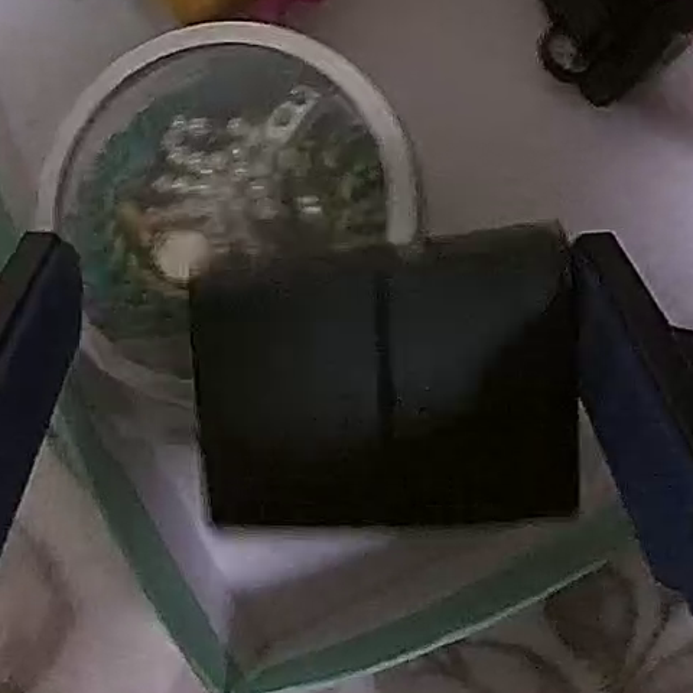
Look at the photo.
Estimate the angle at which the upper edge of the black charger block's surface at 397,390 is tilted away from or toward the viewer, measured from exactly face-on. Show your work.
Normal (right, down, forward): (-0.18, 0.21, -0.96)
Result: toward the viewer by 15 degrees
